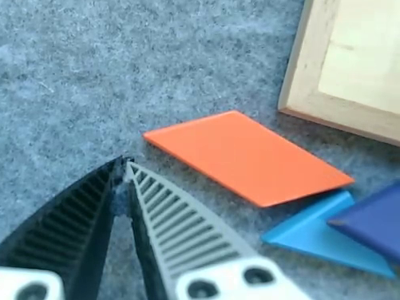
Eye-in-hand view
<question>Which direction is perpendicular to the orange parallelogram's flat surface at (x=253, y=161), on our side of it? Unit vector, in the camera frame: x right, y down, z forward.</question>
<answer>(0.17, 0.02, -0.99)</answer>
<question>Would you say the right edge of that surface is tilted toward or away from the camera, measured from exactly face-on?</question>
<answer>away</answer>
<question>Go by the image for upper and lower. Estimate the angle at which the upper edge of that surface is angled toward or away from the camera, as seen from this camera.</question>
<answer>3 deg toward</answer>
